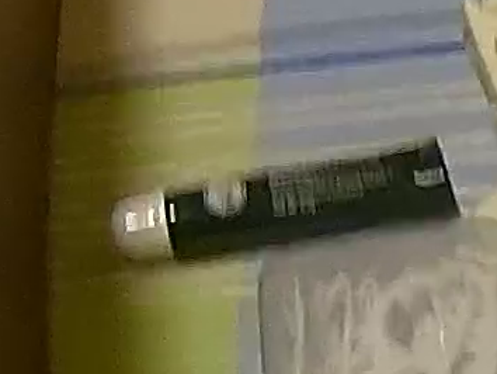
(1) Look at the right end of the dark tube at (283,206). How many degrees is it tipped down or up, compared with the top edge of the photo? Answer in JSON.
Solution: {"direction": "up", "degrees": 11}
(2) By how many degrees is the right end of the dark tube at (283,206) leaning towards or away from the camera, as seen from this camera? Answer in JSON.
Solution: {"direction": "away", "degrees": 4}
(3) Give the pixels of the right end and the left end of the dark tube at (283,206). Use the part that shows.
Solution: (454,175) and (113,241)
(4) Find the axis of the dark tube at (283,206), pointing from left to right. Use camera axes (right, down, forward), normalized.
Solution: [0.98, -0.18, 0.03]
